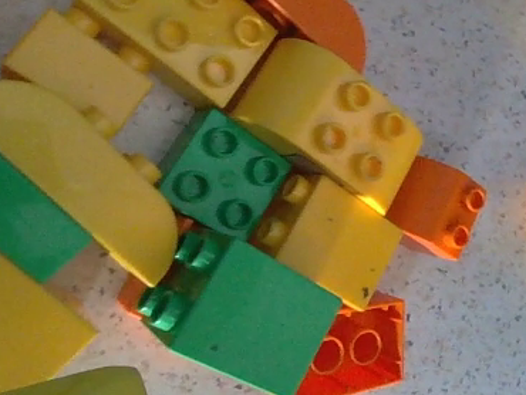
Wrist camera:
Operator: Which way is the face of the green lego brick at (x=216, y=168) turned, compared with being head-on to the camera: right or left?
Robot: right
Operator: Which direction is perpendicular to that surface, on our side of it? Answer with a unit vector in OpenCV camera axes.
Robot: [0.34, 0.02, -0.94]
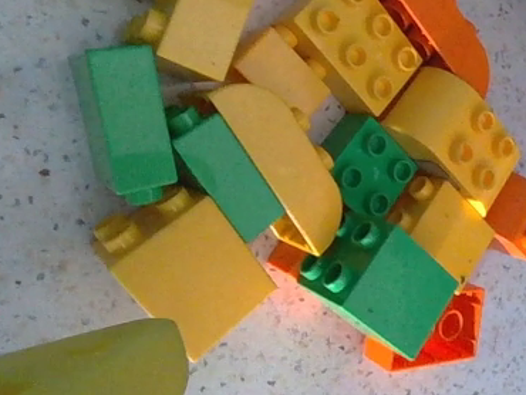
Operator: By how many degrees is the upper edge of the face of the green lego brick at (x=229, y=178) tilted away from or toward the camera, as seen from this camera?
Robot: toward by 7°
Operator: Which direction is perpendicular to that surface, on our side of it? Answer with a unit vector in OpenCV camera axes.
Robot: [0.37, 0.15, -0.92]
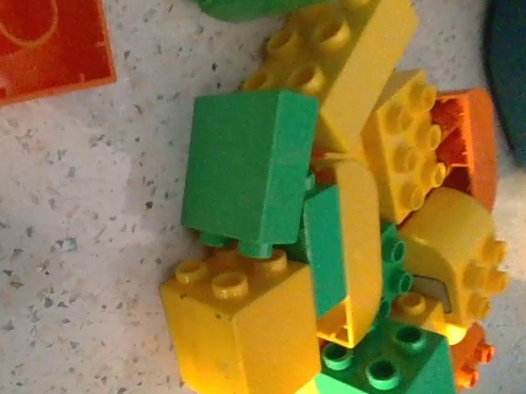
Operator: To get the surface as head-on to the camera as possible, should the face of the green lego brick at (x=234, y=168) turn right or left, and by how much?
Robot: turn it right by 43°
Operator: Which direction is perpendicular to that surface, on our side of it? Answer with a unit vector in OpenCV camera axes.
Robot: [-0.64, -0.06, -0.77]
